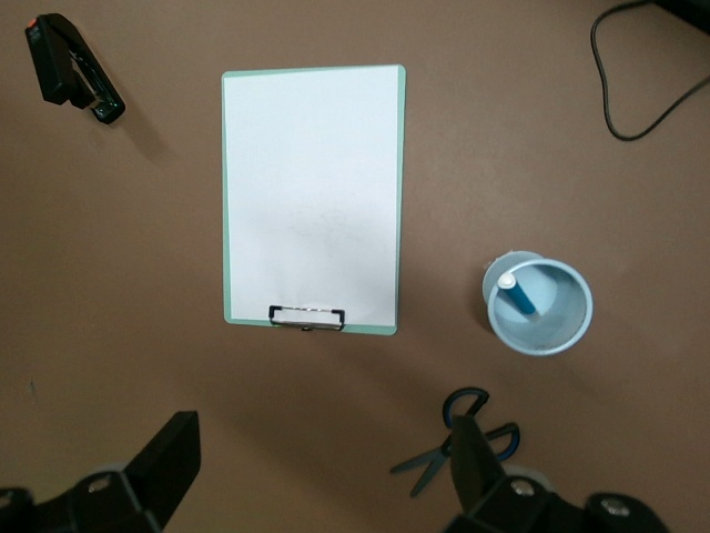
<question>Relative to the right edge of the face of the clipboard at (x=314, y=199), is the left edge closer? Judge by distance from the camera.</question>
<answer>no</answer>
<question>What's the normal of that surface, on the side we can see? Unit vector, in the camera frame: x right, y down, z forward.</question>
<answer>(-0.20, 0.09, -0.98)</answer>
